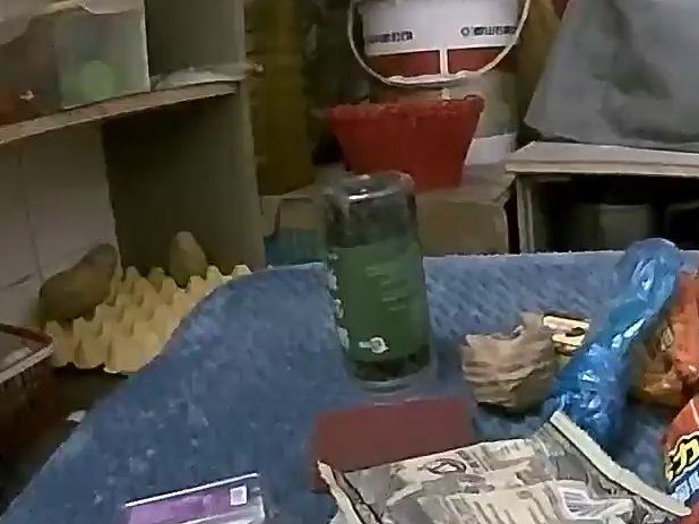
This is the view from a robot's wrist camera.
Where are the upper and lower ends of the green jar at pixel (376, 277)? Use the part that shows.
(363, 172) and (391, 381)

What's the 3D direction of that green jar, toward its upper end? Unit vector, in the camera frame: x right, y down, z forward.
x=-0.14, y=-0.95, z=-0.27

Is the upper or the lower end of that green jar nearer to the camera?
the upper end

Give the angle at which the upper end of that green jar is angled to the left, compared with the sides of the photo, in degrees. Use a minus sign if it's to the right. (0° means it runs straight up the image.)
8

